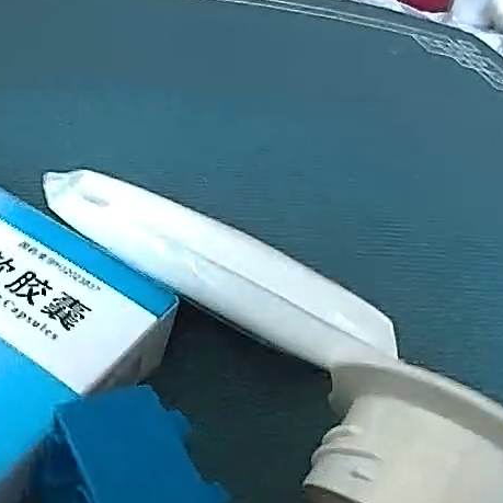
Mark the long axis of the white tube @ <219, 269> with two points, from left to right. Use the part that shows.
<43, 178> and <390, 368>
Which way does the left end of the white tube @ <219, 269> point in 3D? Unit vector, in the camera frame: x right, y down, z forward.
[-0.88, -0.47, 0.06]
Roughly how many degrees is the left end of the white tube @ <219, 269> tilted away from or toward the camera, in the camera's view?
away from the camera by 6 degrees
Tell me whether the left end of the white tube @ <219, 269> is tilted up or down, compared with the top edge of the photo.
up
